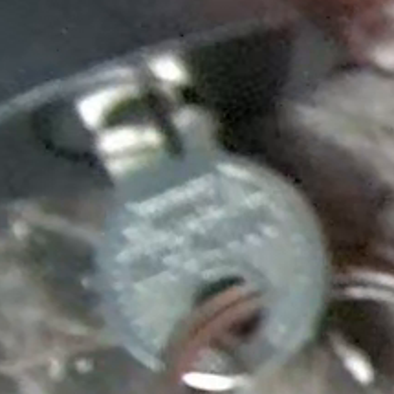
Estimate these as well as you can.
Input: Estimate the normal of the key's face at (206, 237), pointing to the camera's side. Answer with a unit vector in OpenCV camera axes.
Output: (-0.52, -0.19, -0.84)
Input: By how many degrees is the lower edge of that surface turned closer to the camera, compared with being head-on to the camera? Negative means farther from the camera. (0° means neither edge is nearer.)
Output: 11
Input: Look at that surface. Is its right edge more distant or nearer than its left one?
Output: Nearer.
